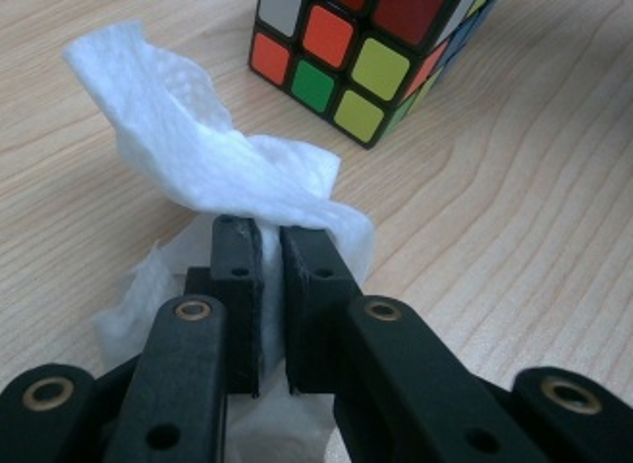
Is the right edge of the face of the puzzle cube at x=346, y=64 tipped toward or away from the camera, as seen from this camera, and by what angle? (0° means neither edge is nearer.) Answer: Toward the camera by 30 degrees.
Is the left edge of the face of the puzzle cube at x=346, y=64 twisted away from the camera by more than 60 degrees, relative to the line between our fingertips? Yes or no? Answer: No.
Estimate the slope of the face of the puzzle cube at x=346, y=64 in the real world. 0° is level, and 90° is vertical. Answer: 86 degrees.
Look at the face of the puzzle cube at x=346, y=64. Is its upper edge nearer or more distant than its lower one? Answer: Nearer.
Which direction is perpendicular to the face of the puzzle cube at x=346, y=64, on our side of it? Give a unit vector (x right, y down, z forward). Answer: [-0.53, 0.60, -0.60]
